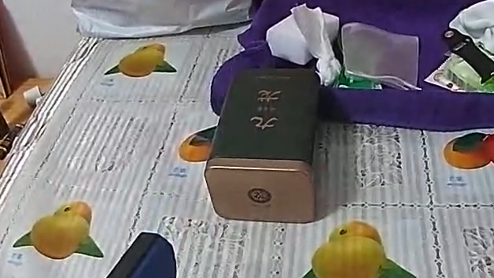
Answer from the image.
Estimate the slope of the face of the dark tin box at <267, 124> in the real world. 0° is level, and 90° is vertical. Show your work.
Normal (right, down, forward): (-0.13, -0.70, -0.70)
Up: (-0.12, -0.71, -0.69)
Result: 1 deg

